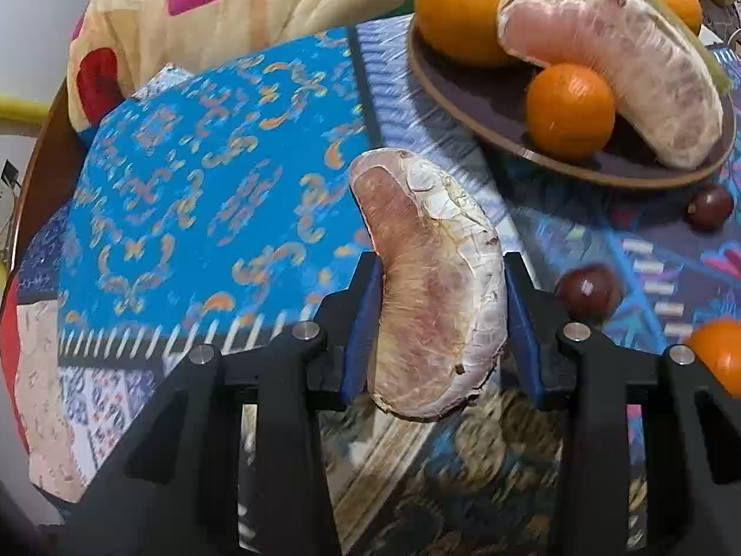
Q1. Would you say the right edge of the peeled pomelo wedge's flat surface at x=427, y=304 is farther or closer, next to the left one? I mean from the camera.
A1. closer

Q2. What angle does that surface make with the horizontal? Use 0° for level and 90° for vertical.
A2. 23°

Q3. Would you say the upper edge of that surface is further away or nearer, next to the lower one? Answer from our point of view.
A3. further away

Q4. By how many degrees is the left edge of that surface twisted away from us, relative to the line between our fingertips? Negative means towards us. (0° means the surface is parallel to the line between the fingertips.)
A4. 22

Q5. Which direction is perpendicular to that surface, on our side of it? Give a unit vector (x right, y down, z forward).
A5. x=-0.53, y=-0.22, z=-0.82

